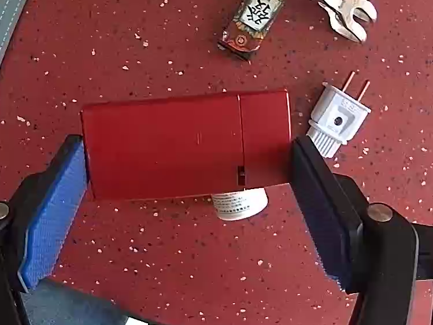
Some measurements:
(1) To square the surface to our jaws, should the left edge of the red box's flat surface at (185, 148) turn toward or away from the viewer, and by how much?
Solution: Turn it away from the viewer by 1°
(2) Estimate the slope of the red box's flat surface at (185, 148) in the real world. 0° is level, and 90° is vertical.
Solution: 7°
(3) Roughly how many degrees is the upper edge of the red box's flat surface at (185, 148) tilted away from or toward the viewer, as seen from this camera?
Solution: Toward the viewer by 12°
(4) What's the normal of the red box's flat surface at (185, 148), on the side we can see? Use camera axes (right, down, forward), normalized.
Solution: [0.10, 0.24, -0.97]
